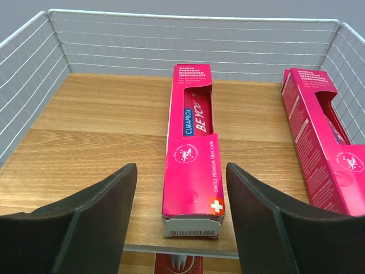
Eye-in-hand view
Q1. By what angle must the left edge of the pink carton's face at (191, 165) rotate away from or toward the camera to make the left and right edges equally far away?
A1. turn it toward the camera by 4°

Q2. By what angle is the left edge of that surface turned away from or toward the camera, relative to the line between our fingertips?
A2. away from the camera by 5°

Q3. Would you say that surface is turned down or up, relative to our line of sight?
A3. up

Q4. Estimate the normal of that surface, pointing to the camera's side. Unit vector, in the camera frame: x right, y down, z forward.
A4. x=-0.08, y=-0.69, z=-0.72

